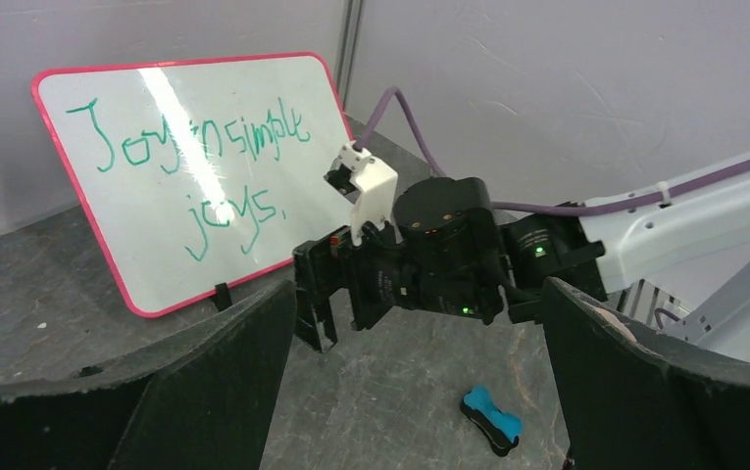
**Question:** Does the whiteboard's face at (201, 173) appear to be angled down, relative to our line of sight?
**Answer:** No.

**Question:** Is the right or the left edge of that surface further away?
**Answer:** The right edge.

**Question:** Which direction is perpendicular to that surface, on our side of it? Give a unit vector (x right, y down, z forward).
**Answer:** x=0.54, y=-0.11, z=-0.84

